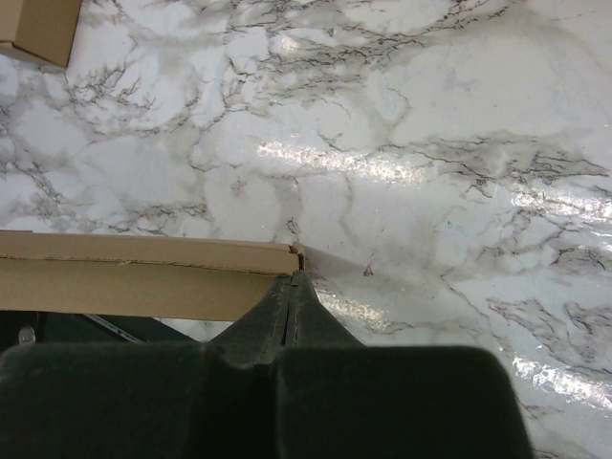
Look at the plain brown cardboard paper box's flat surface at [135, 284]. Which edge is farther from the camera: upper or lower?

the lower edge

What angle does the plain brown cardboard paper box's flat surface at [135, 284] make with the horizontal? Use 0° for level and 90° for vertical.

24 deg

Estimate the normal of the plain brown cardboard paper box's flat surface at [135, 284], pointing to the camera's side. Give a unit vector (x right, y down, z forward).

x=-0.03, y=0.10, z=-0.99

